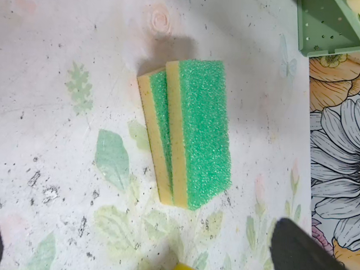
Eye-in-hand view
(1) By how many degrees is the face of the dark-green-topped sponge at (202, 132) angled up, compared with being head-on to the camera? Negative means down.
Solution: -5
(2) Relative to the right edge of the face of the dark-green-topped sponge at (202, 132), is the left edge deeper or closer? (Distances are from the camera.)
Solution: Closer.
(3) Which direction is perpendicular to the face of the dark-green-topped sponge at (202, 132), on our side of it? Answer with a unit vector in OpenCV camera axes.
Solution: [0.80, 0.06, -0.60]
